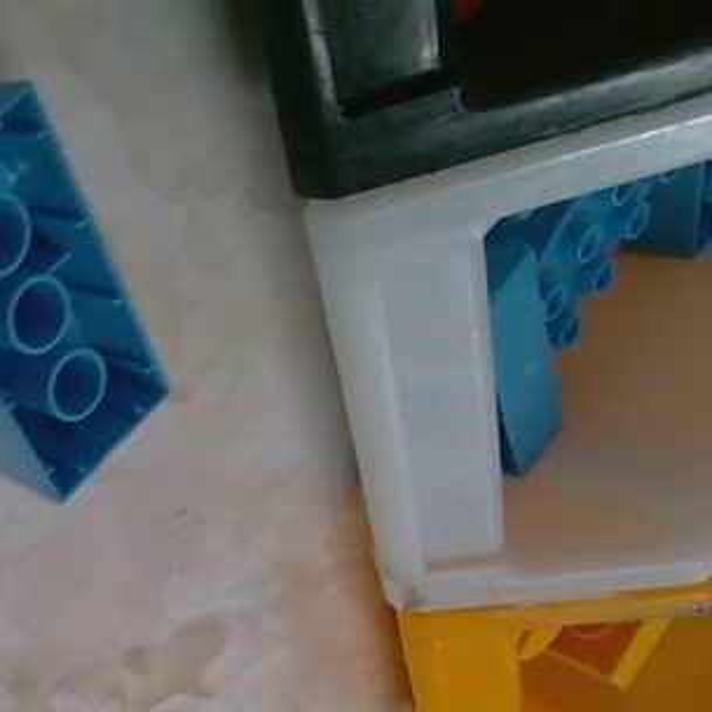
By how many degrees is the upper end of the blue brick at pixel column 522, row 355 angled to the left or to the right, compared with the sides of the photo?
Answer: 7 degrees to the left
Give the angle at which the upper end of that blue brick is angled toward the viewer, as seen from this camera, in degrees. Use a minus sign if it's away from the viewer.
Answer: 43
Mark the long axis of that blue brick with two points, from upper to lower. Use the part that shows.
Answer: column 508, row 235 and column 537, row 472
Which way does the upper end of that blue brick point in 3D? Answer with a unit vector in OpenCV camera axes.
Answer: x=-0.22, y=-0.73, z=-0.64
